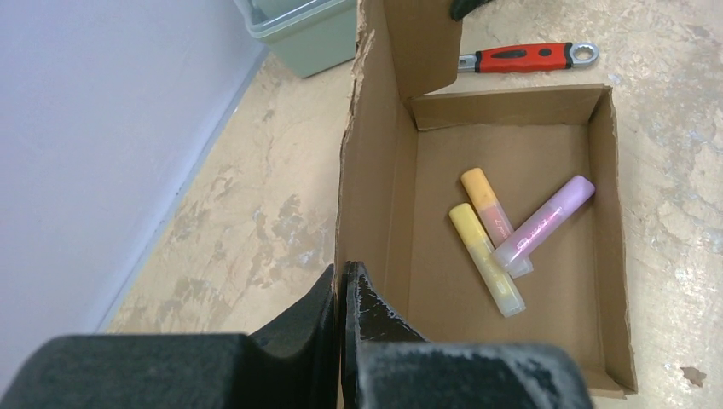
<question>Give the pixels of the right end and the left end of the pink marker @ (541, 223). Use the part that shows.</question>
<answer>(589, 181) and (498, 262)</answer>
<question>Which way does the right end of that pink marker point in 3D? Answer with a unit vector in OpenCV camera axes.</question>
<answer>x=0.74, y=-0.67, z=-0.04</answer>
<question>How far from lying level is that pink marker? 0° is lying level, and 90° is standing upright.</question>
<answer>2 deg</answer>
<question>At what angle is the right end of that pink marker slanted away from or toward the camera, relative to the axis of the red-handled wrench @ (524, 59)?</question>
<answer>8 deg away from the camera</answer>
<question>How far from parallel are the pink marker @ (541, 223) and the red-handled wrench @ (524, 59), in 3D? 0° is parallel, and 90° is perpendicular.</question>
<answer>47 deg</answer>
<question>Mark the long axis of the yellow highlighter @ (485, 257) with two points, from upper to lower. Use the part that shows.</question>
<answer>(457, 205) and (514, 314)</answer>
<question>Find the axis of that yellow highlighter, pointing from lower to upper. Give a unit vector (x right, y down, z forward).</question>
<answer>x=-0.37, y=-0.86, z=0.36</answer>
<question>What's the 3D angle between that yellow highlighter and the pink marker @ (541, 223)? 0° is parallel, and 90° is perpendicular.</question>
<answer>73 deg</answer>
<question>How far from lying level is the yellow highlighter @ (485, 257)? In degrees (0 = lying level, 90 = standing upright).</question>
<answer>7 deg</answer>
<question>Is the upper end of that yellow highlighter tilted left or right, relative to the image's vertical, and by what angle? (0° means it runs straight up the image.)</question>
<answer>28 deg left</answer>
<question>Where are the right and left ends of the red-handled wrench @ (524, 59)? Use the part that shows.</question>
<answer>(599, 54) and (458, 63)</answer>
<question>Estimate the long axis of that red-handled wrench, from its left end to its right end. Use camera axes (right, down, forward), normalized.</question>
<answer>x=0.94, y=0.04, z=-0.33</answer>
